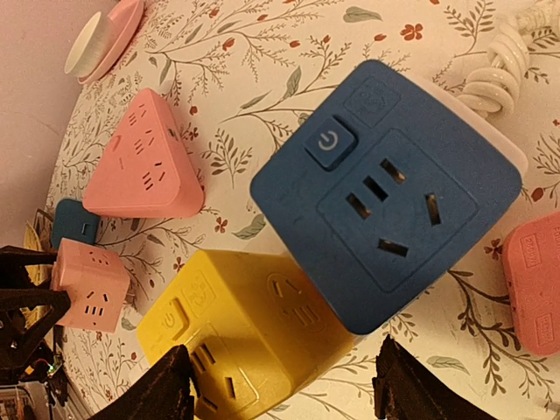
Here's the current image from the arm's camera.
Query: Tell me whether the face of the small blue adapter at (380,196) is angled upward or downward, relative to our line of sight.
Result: up
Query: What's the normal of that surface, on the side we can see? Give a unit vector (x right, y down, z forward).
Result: x=-0.52, y=-0.17, z=-0.84
